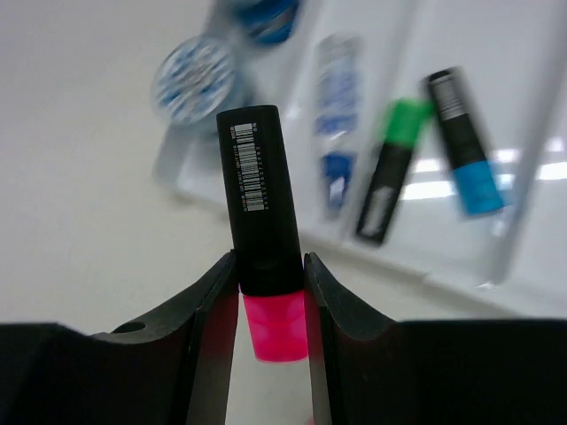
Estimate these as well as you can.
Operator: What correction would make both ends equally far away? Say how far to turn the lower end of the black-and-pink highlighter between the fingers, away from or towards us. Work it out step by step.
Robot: Ends: lower <279, 363>; upper <248, 107>
Axis, upper to lower (right, down, forward): x=0.12, y=0.99, z=0.06
Result: Turn it 7° towards us
